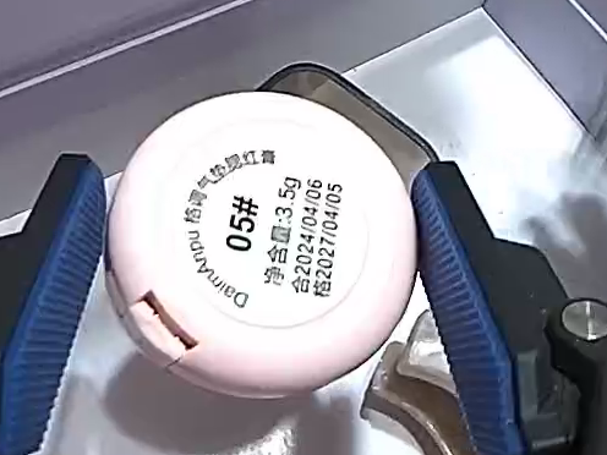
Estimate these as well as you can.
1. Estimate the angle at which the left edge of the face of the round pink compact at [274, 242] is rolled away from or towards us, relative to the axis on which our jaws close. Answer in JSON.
{"direction": "towards", "degrees": 9}
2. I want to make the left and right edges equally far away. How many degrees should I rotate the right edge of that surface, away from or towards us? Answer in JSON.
{"turn": "towards", "degrees": 12}
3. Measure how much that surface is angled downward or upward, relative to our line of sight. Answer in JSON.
{"direction": "up", "degrees": 16}
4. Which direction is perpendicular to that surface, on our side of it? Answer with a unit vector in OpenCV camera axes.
[0.24, -0.29, -0.93]
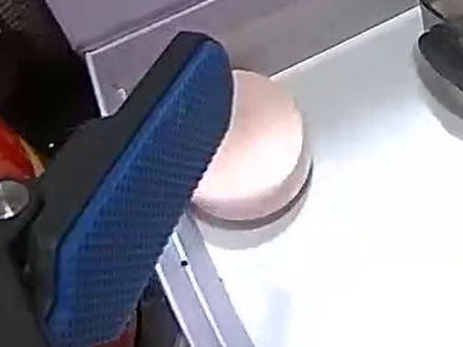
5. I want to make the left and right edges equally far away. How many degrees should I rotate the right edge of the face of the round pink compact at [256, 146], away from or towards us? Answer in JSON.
{"turn": "away", "degrees": 15}
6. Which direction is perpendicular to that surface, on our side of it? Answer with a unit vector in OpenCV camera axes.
[-0.27, -0.32, -0.91]
